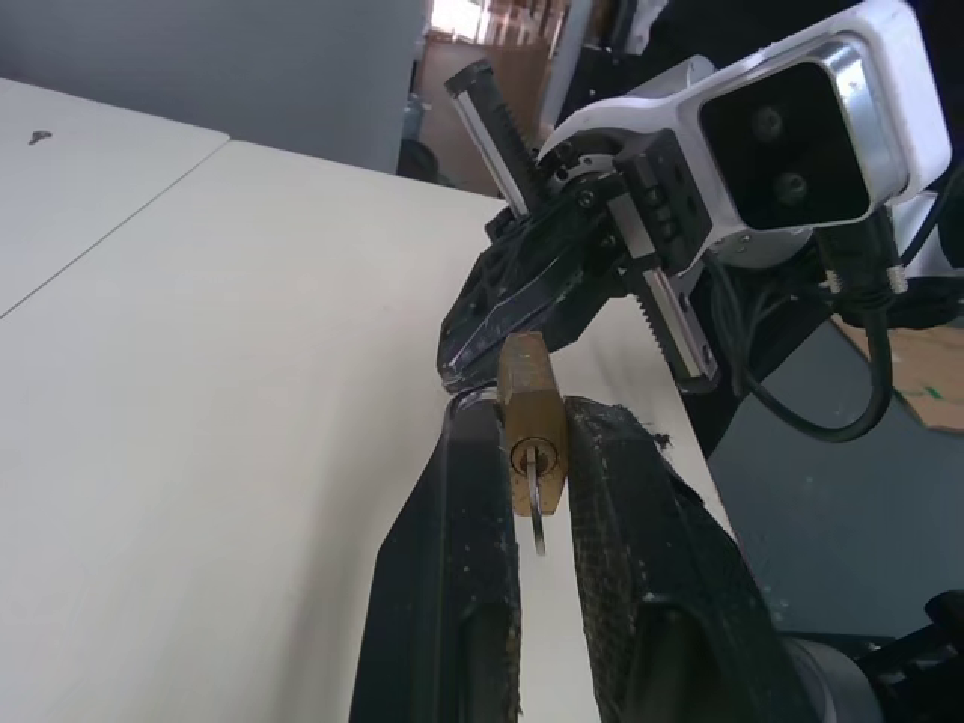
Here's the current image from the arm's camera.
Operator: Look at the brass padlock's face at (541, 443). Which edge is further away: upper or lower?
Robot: lower
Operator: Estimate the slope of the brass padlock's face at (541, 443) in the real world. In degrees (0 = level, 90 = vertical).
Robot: 69°
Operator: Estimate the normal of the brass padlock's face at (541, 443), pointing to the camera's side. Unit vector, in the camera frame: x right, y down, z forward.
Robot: [-0.01, 0.23, -0.97]
